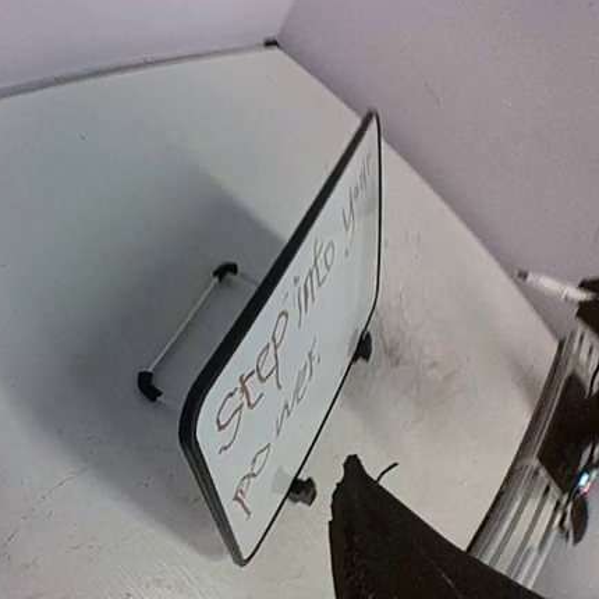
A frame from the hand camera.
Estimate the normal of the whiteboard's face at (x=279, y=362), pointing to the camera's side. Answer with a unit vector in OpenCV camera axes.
(0.93, 0.21, -0.30)
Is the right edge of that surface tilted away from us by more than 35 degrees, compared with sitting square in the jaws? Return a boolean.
True
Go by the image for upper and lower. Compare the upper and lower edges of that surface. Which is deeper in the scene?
Lower
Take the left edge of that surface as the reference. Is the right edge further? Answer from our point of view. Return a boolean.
True
